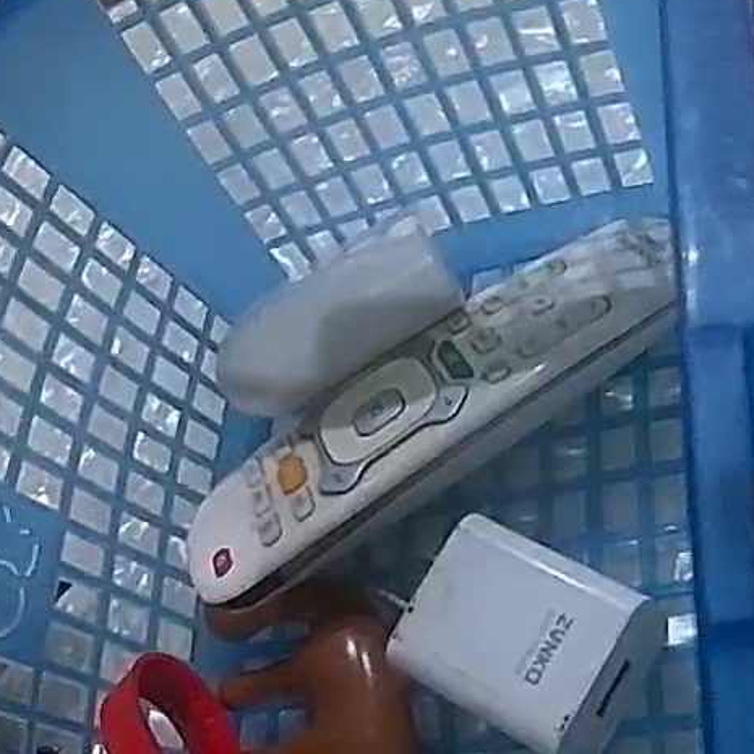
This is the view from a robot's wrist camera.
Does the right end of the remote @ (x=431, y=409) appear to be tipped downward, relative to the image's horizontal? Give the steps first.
Ends: right (x=681, y=249); left (x=193, y=586)
Result: nope

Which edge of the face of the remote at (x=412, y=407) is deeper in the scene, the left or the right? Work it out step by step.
Normal (right, down, forward): [-0.40, -0.57, -0.72]
Result: the left edge

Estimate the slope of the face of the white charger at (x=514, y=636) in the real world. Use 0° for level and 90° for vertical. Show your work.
Normal (right, down, forward): [-0.45, -0.46, -0.76]
Up: [-0.47, -0.51, -0.72]
Result: 4°

